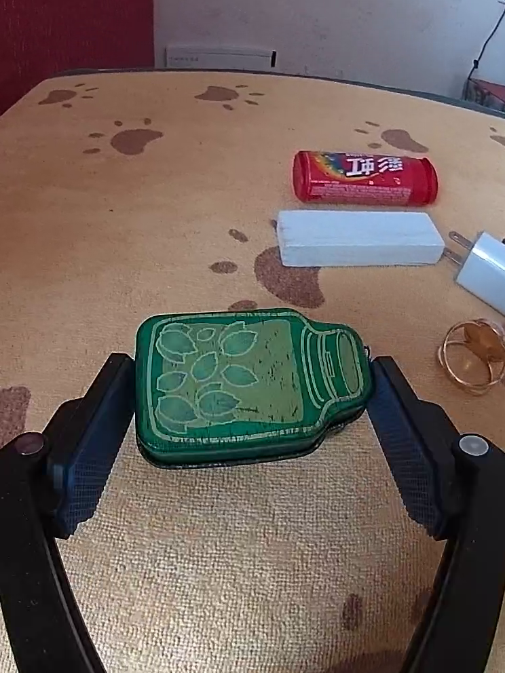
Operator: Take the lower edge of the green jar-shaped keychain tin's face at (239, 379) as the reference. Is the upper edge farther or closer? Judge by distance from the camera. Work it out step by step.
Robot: Normal (right, down, forward): (0.08, -0.45, -0.89)
Result: Farther.
